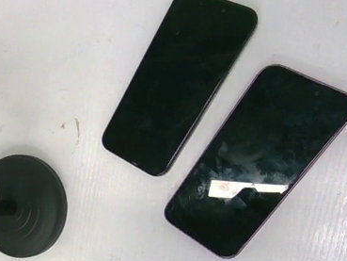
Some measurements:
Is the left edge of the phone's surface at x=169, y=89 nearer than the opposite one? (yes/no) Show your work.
Normal (right, down, forward): [-0.26, -0.12, -0.96]
Result: No
